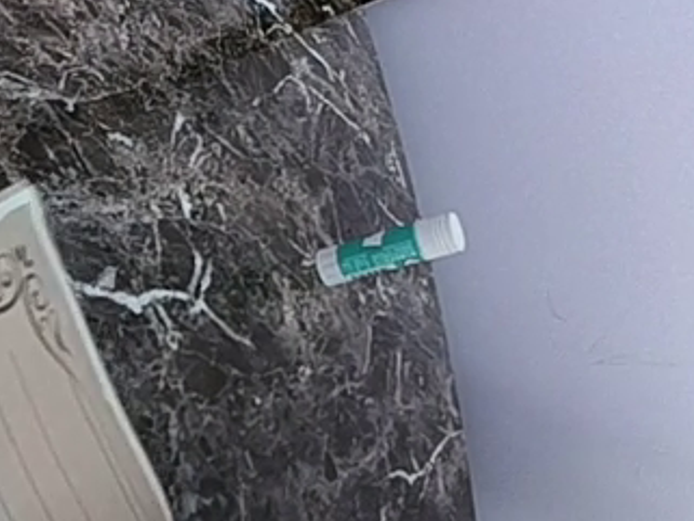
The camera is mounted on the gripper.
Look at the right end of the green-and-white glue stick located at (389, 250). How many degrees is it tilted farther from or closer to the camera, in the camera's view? Closer by 18 degrees
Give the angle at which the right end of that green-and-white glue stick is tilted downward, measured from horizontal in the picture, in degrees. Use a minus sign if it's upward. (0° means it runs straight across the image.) -15
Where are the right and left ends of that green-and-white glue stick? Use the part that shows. (462, 230) and (317, 270)
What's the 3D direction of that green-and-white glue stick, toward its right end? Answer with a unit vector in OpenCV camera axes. [0.90, -0.25, -0.36]
